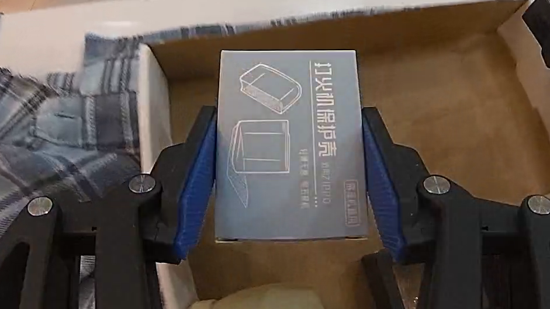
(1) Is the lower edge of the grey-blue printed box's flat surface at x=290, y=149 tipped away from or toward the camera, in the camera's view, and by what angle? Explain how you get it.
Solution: Normal (right, down, forward): (-0.02, -0.15, -0.99)
Result: 9° toward the camera
